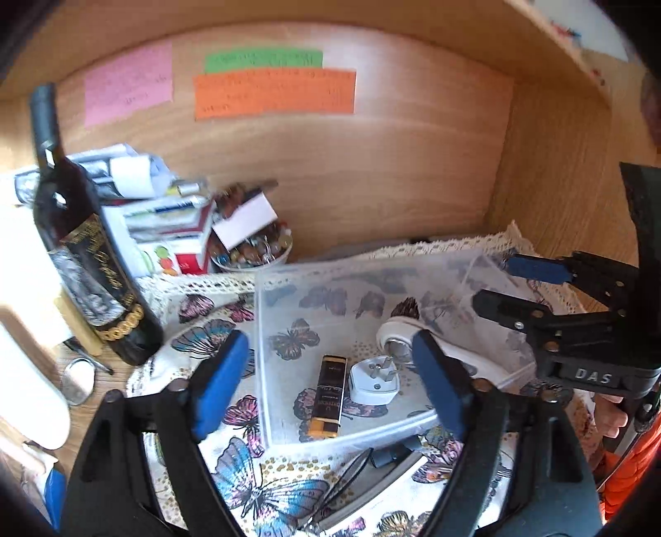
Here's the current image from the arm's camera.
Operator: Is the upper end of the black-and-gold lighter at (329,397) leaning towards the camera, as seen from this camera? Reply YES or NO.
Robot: NO
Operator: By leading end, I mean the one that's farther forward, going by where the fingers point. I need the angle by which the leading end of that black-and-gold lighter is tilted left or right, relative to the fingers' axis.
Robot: right by 9°
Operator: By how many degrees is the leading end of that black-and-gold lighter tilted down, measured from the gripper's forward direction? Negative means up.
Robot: -23
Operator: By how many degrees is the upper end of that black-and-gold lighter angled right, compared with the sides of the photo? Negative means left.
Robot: 9
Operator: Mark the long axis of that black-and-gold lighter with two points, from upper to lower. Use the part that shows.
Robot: (335,355) and (322,438)
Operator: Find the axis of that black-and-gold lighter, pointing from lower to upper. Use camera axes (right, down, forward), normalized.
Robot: (0.14, -0.61, 0.78)
